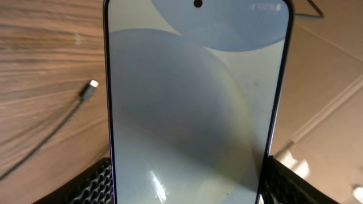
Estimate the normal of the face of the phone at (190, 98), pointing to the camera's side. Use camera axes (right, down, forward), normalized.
x=-0.06, y=0.22, z=-0.97
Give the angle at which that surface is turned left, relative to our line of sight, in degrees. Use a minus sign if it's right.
1
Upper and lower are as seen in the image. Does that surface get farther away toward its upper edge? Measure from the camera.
no
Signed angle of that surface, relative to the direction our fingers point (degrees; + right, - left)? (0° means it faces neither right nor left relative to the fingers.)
-3
